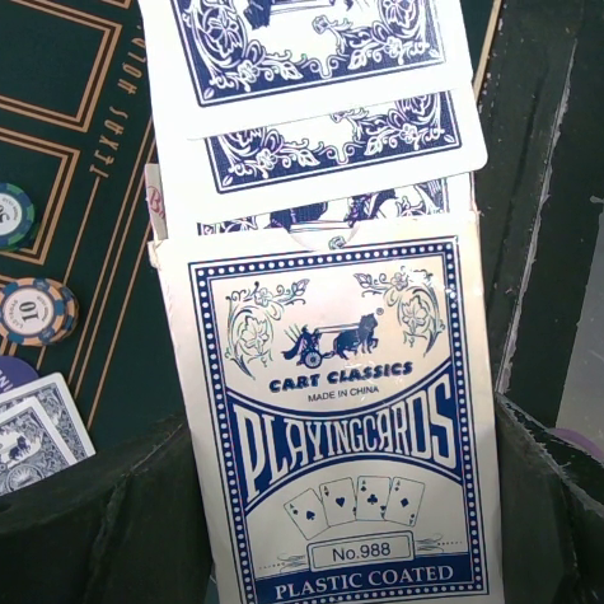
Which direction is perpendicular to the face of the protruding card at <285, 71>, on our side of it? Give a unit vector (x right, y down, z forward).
(-0.01, 0.00, -1.00)
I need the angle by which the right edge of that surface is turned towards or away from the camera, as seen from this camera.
Towards the camera by 2°
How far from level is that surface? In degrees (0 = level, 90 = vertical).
5°
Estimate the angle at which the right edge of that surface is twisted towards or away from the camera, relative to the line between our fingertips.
Away from the camera by 7°
